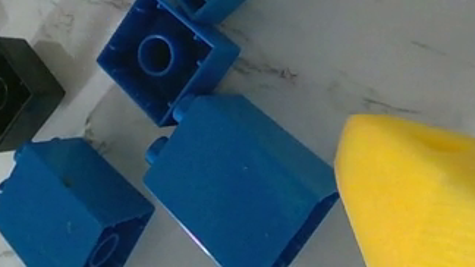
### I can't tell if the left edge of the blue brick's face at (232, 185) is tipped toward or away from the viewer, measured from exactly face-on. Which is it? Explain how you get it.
Normal (right, down, forward): [-0.35, 0.08, -0.93]
Result: away

